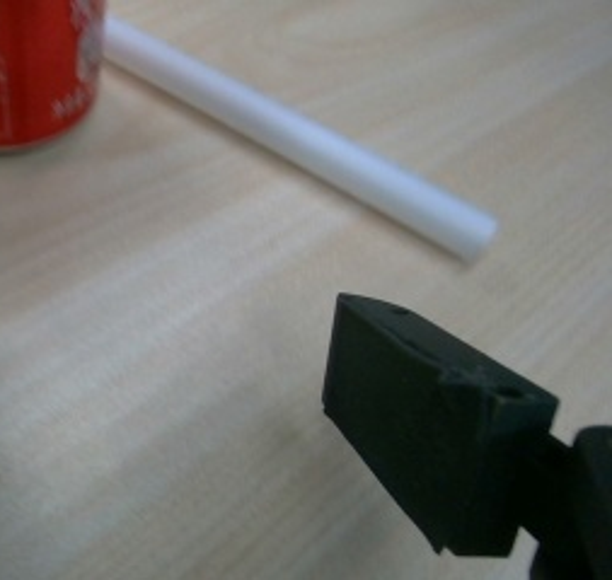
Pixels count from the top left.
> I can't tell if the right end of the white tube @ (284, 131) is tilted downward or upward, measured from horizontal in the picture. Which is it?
Down
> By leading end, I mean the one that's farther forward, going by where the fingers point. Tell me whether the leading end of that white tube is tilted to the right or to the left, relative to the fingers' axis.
Left
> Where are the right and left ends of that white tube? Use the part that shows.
(485, 245) and (102, 29)
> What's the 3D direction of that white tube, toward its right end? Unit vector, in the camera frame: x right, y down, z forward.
(0.82, 0.56, 0.06)
